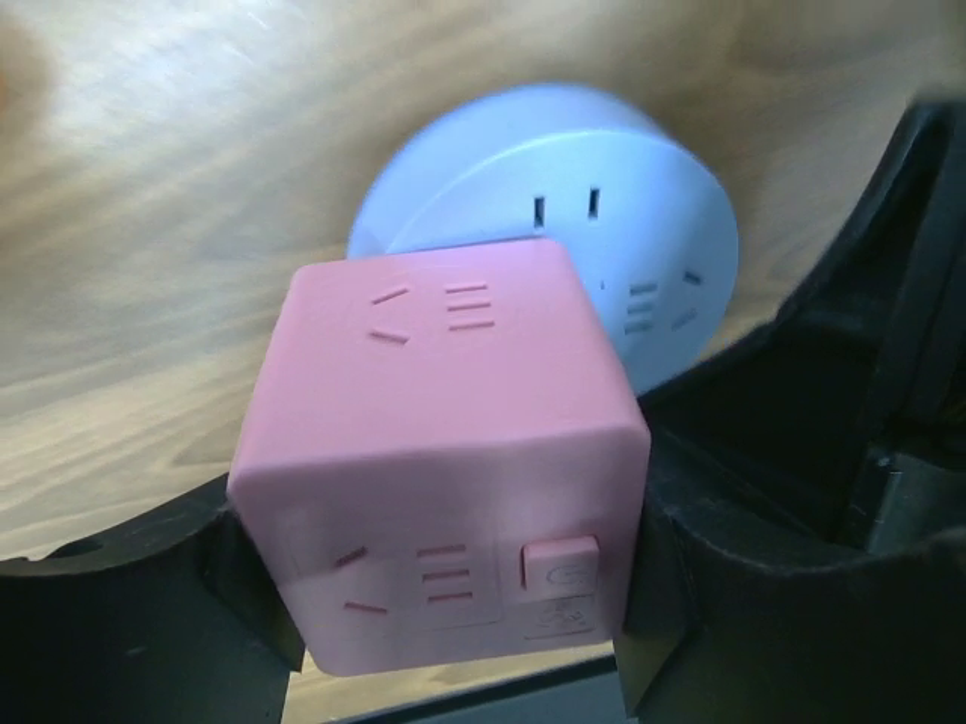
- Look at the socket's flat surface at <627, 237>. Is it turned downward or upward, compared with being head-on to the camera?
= Downward
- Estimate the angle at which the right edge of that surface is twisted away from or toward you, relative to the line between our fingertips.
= 9° away from me
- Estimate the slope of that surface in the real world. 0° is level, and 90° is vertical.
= 5°
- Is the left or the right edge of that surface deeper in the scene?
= The right edge
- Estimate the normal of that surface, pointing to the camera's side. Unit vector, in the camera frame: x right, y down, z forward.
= (0.15, 0.52, -0.84)
